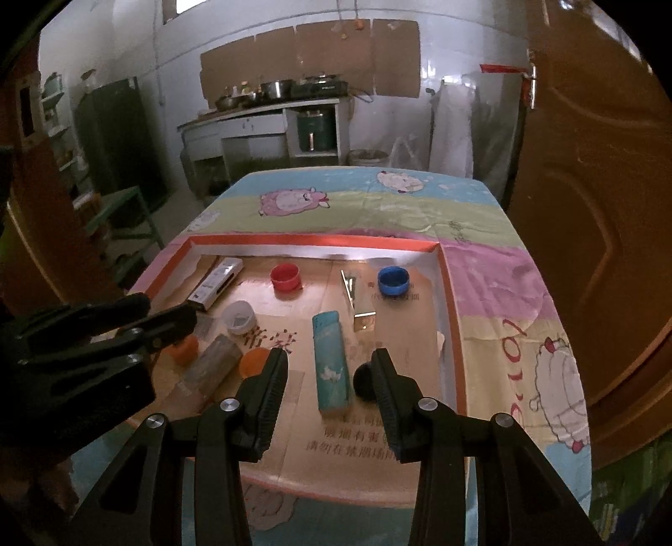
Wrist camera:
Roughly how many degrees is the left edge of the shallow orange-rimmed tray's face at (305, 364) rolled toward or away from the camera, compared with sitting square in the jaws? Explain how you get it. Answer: Normal (right, down, forward): (-0.08, -0.73, -0.68)
Line between the fingertips: (1.00, 0.00, 0.02)
Result: Away by 6 degrees
